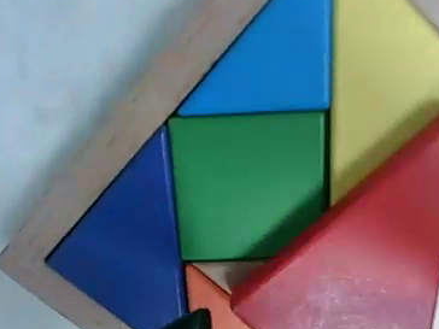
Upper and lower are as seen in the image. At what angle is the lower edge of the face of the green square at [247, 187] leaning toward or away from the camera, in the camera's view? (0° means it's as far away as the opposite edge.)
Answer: 17° away from the camera
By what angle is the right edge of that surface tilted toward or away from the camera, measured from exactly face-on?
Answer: 1° toward the camera
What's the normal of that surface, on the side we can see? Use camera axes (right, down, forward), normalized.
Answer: [-0.06, 0.26, -0.96]
